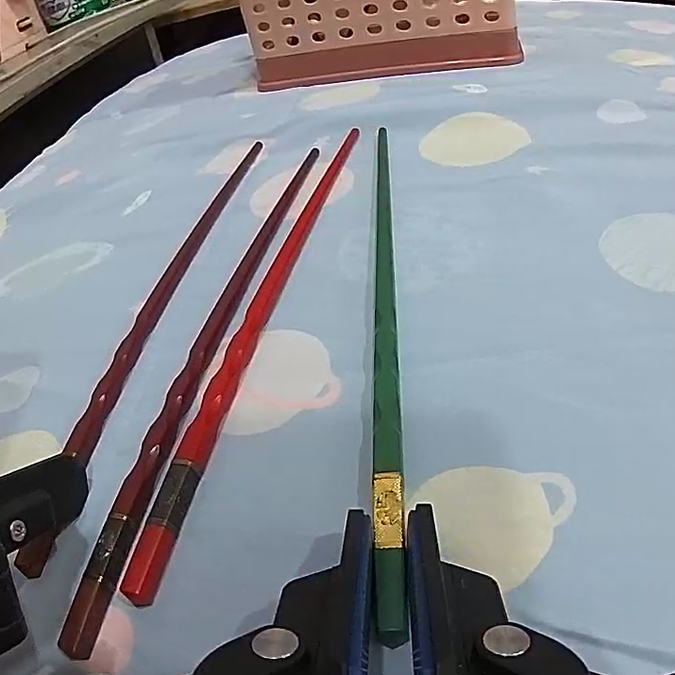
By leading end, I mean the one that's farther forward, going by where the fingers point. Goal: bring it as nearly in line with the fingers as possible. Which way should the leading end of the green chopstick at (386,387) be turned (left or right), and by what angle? turn it right by 1 degree
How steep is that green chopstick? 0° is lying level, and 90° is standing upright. 2 degrees
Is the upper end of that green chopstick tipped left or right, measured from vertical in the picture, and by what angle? left by 1 degree
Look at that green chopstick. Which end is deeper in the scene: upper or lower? upper
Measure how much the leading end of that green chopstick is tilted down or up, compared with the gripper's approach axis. up by 31 degrees
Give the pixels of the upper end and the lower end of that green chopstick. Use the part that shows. (381,128) and (391,646)
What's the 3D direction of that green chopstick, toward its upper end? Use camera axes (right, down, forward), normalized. [0.05, -0.66, 0.75]
